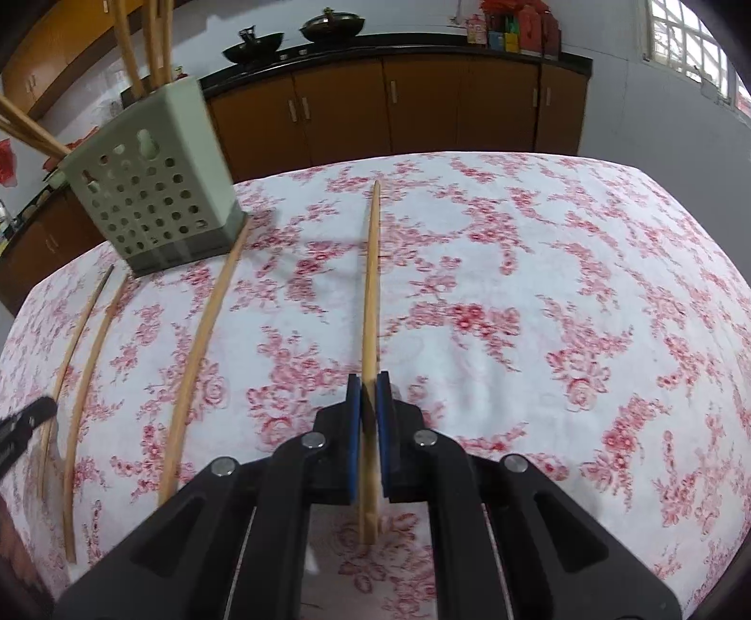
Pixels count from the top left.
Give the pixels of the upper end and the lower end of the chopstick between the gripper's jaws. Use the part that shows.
(374, 180) and (367, 544)

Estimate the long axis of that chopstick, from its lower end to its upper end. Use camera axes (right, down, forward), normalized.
[0.01, -0.77, 0.64]

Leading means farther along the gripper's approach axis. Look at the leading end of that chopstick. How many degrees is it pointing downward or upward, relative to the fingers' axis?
upward by 36°

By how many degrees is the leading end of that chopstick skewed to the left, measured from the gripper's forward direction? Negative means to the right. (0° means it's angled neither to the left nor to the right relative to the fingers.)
-2

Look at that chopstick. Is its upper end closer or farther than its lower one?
farther

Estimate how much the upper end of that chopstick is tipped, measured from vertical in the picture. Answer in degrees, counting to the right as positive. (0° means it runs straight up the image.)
1

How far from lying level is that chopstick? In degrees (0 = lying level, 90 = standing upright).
1°

